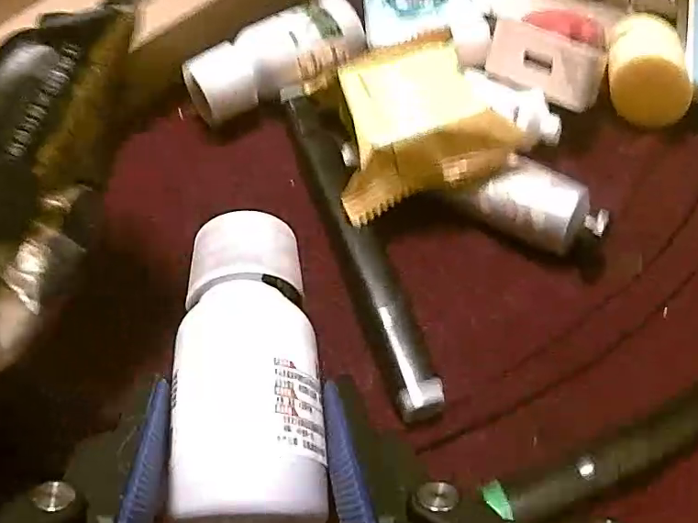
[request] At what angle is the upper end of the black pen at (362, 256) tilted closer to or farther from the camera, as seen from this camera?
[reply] farther by 38 degrees
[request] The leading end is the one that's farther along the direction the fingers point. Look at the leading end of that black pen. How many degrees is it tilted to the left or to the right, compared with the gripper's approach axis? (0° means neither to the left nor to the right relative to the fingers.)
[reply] left by 15 degrees
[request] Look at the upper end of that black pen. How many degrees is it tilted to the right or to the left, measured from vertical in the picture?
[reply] left by 23 degrees
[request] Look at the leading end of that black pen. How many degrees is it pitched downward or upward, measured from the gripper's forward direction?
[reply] up by 35 degrees
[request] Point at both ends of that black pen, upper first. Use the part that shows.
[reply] (289, 97) and (428, 417)
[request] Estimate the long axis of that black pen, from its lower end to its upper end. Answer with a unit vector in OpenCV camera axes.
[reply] x=-0.32, y=-0.77, z=0.55
